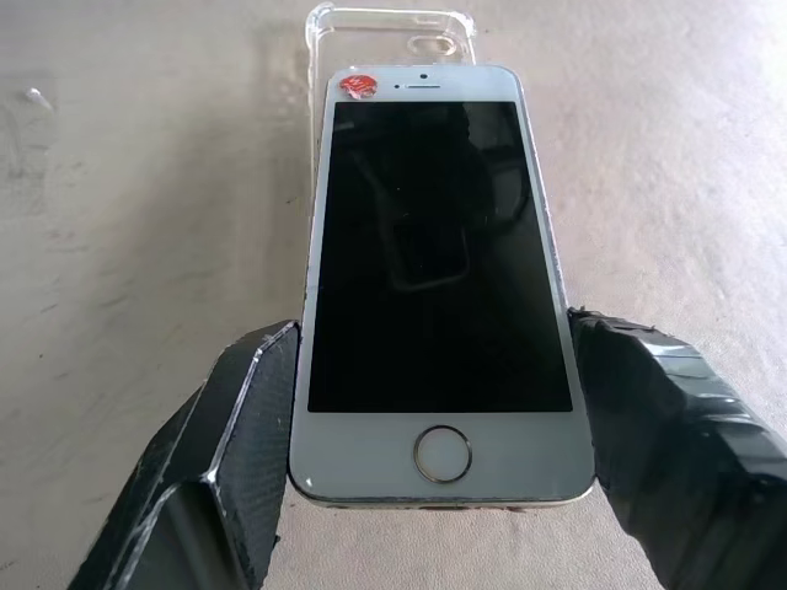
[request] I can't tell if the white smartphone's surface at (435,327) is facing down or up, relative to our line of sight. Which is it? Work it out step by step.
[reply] Normal (right, down, forward): x=0.00, y=-0.51, z=-0.86
Result: up
